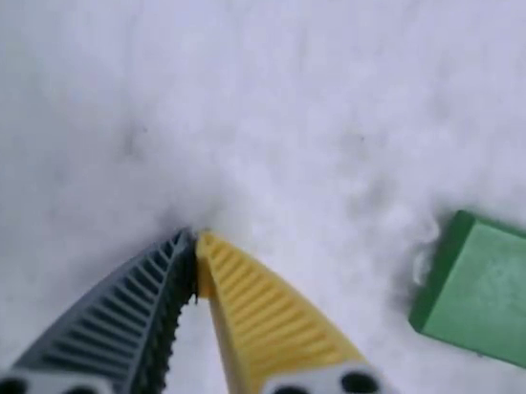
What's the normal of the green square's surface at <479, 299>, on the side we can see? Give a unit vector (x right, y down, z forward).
(0.02, 0.23, -0.97)
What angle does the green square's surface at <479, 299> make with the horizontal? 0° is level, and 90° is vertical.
4°
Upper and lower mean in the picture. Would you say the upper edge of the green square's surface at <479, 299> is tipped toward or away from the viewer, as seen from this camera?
toward
